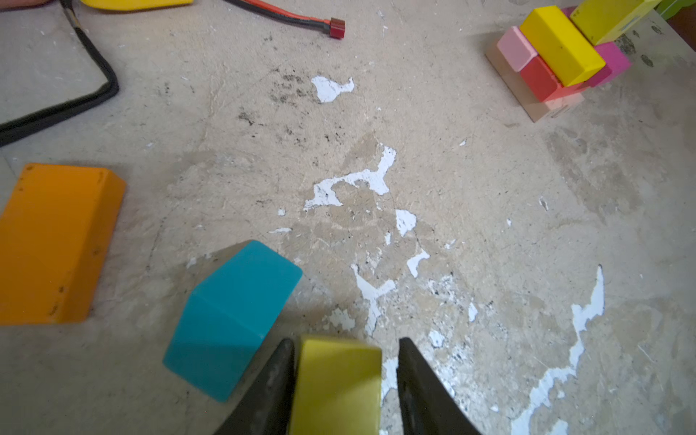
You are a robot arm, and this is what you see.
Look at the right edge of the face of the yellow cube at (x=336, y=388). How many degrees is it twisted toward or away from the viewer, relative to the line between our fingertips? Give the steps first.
Normal (right, down, forward): [0.13, -0.32, -0.94]
Line between the fingertips: [1.00, 0.00, 0.02]
Result: 7 degrees away from the viewer
